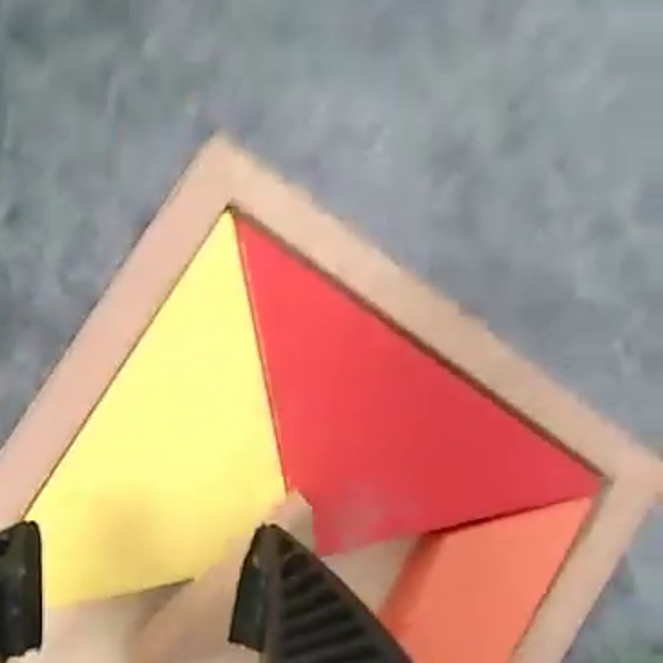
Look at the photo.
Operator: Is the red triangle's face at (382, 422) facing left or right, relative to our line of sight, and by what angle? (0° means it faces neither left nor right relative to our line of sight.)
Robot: right by 28 deg
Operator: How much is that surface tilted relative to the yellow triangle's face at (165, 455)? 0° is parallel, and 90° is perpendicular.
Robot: 1 deg
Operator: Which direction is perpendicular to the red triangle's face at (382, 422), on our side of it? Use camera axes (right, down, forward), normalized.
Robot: [0.42, -0.12, -0.90]
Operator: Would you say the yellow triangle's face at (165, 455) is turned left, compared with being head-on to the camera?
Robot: no
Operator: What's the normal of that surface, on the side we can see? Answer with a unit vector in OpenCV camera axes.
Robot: [0.40, -0.13, -0.91]
